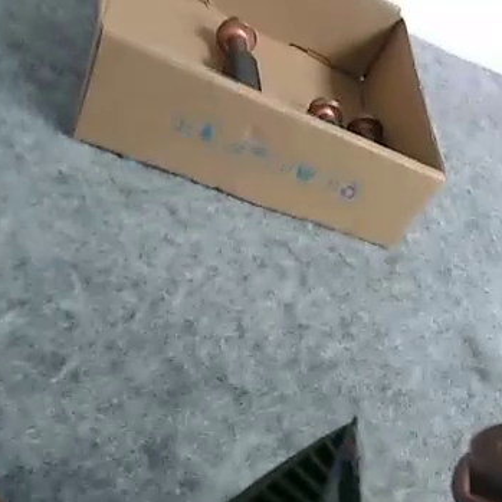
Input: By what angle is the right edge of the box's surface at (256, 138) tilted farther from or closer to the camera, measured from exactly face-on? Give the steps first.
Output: Normal (right, down, forward): (0.02, 0.73, -0.69)
Result: farther by 1°
